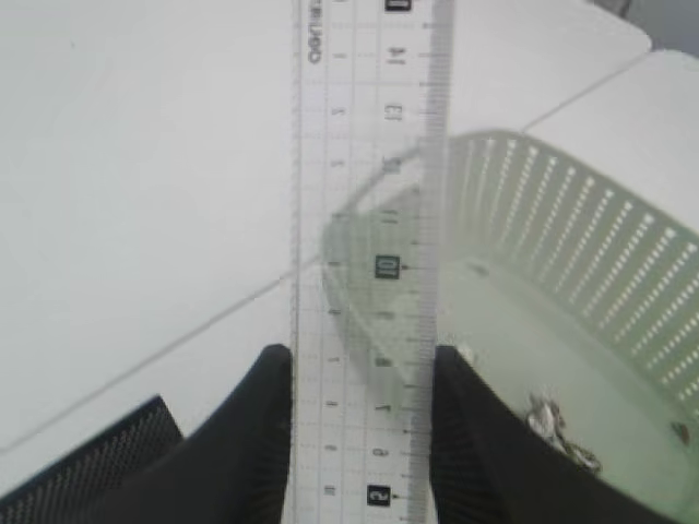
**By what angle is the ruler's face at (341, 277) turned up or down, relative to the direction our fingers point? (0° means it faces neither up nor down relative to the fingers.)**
12 degrees up

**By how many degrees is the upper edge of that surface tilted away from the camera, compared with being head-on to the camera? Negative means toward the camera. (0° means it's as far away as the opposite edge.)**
-13

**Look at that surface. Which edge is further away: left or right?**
Left

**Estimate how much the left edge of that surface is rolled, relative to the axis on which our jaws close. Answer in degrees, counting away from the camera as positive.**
7

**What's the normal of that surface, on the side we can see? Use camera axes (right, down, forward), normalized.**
x=-0.12, y=0.19, z=-0.97

